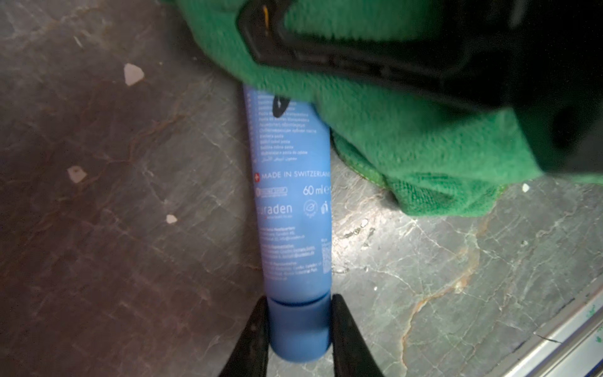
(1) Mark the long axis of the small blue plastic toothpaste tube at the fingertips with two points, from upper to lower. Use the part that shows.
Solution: <283, 83> and <305, 361>
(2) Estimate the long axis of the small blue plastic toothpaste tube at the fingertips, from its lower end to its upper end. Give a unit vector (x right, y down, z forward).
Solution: [-0.09, -1.00, 0.02]
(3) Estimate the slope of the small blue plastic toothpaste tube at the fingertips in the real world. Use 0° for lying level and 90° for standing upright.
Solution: 5 degrees
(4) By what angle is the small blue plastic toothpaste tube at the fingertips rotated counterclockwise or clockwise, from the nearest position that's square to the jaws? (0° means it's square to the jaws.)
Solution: 5 degrees counterclockwise
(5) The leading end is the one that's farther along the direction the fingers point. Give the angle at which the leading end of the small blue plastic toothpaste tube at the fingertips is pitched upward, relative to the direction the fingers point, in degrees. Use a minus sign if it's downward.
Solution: 62
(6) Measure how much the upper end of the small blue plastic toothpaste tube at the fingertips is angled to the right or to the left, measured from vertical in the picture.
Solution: 5 degrees to the left
